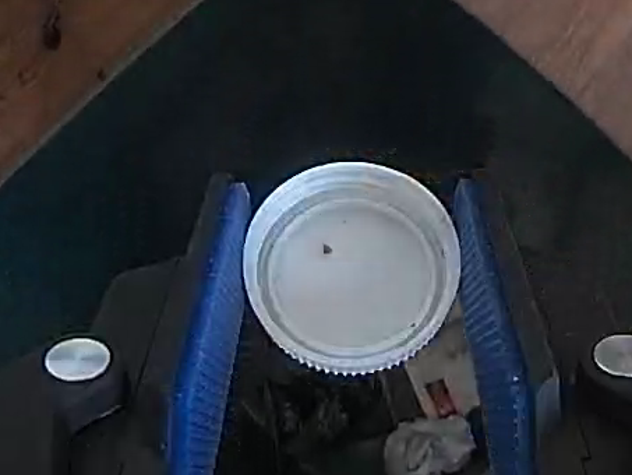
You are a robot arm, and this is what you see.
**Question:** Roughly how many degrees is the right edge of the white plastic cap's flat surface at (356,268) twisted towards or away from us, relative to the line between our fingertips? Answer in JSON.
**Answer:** {"direction": "towards", "degrees": 5}

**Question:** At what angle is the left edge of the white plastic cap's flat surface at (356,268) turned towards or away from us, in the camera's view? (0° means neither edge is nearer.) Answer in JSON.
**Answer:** {"direction": "away", "degrees": 5}

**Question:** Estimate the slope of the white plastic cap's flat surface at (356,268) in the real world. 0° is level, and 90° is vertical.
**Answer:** 15°

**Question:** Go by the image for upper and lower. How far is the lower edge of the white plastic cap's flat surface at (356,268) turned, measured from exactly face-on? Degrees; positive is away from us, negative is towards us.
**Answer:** -21

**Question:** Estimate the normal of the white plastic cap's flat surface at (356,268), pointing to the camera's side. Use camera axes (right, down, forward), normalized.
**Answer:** (-0.12, -0.39, -0.91)

